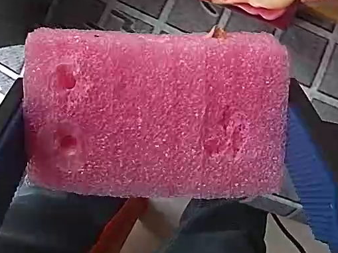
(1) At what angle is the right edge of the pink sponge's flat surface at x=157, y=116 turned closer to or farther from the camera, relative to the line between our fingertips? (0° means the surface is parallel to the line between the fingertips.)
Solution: 0°
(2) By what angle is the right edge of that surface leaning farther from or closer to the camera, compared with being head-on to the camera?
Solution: 0°
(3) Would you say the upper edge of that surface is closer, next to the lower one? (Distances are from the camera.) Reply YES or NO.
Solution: YES
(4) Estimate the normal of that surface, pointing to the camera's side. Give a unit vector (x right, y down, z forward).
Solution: x=0.04, y=0.19, z=-0.98
